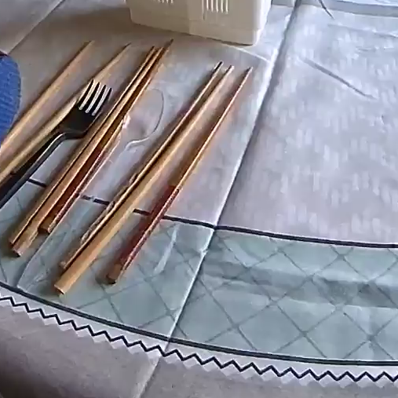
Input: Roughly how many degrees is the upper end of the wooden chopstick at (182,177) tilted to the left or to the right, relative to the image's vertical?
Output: right by 34 deg
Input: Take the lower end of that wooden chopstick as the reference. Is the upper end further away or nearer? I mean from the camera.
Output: further away
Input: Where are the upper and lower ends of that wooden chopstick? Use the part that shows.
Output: (251,68) and (108,282)
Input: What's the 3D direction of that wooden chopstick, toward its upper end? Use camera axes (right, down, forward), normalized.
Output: [0.43, -0.74, 0.52]
